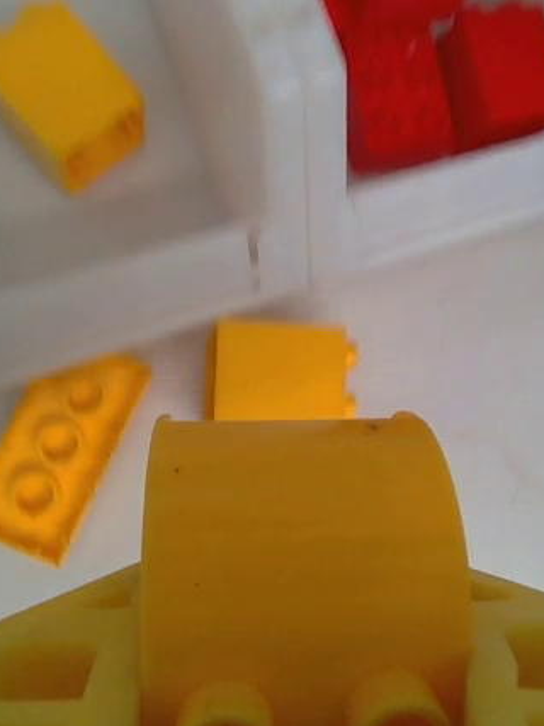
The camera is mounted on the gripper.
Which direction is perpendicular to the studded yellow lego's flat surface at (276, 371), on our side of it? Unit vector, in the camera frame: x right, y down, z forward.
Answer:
[0.21, -0.11, -0.97]
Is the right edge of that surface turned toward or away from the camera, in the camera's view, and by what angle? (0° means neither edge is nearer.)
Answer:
Away from the camera by 12°
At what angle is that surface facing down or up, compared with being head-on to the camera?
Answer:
Up by 6°
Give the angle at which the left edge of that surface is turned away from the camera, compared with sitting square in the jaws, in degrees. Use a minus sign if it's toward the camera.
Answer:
-14
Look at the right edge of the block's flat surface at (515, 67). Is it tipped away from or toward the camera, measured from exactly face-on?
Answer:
Away from the camera
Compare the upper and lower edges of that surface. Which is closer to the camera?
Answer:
The lower edge
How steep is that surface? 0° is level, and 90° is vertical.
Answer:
6°
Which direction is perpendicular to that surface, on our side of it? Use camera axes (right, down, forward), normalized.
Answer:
[0.08, -0.09, -0.99]
